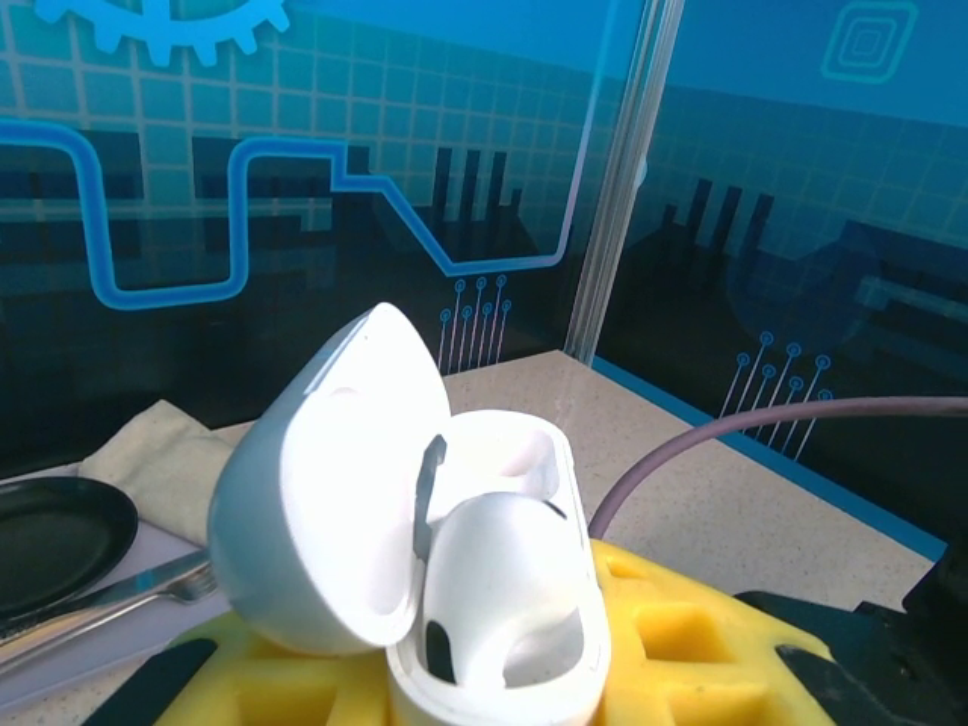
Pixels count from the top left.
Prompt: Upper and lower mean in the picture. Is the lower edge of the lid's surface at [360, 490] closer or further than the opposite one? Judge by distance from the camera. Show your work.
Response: Normal (right, down, forward): [0.85, -0.43, -0.31]
Result: Closer.

